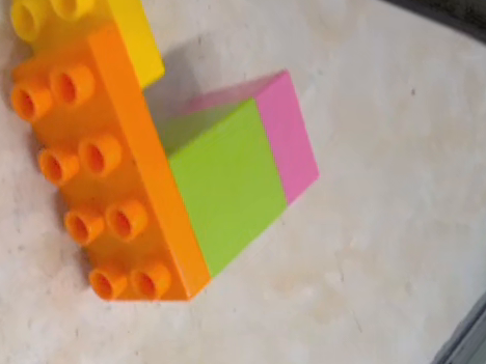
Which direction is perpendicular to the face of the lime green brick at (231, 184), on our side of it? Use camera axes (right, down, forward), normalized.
[0.81, -0.08, -0.59]
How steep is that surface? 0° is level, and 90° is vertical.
1°
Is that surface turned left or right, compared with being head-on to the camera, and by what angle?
53° right
